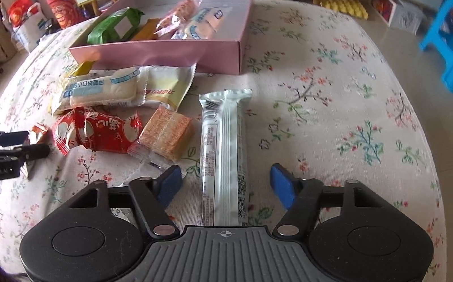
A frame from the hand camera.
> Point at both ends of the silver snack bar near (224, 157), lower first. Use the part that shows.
(225, 226) and (223, 88)
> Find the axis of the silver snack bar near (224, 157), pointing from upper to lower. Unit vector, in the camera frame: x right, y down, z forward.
(0.01, 0.85, -0.52)
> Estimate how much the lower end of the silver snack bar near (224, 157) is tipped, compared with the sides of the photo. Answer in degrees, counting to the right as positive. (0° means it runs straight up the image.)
1
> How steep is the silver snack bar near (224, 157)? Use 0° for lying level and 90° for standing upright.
2°.
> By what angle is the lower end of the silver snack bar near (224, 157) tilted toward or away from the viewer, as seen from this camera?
30° toward.
